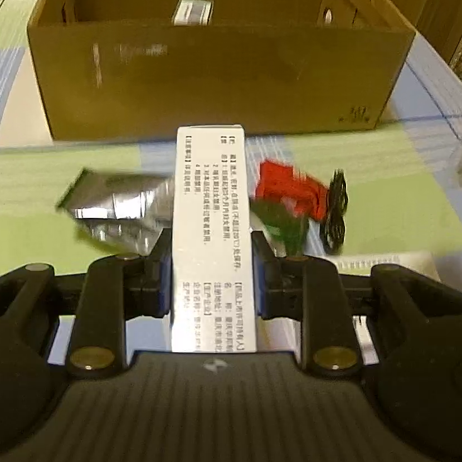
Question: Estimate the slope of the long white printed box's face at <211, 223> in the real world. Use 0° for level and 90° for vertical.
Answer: 9°

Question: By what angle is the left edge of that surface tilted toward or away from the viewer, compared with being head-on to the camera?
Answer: 0°

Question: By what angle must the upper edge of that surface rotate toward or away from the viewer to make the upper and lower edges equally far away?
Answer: turn it toward the viewer by 24°

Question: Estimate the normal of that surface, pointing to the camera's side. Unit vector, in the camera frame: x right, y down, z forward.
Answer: x=0.05, y=-0.39, z=-0.92

